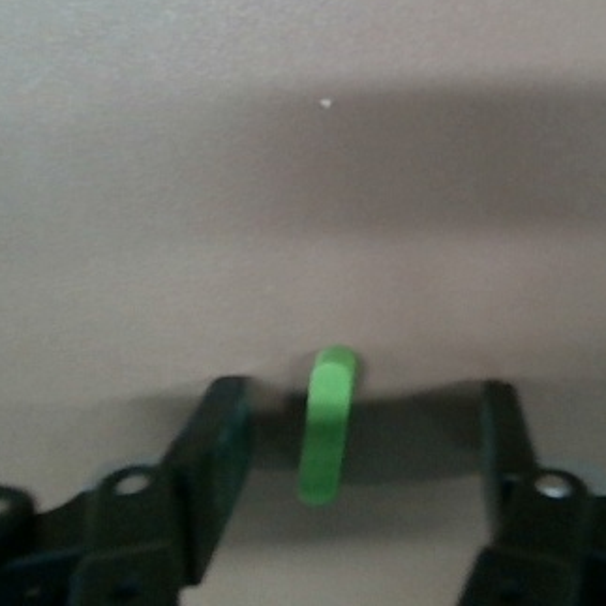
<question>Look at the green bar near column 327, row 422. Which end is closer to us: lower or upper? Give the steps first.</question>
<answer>Ends: upper column 337, row 345; lower column 316, row 504
Axis, lower to upper (right, down, forward): x=0.11, y=-0.93, z=-0.36
Result: upper</answer>
